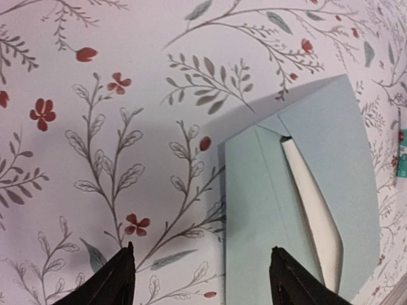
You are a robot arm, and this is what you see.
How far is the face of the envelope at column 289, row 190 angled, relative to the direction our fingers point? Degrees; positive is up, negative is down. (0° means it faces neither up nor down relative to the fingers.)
23
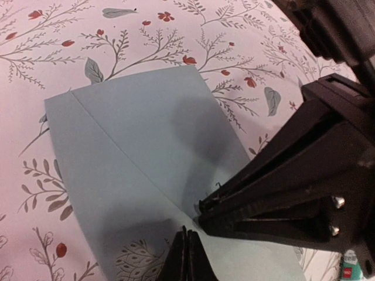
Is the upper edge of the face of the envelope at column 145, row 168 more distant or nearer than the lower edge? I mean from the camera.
more distant
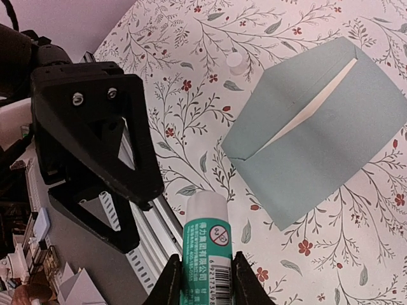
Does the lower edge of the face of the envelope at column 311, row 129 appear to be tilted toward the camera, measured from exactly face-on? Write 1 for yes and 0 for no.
1
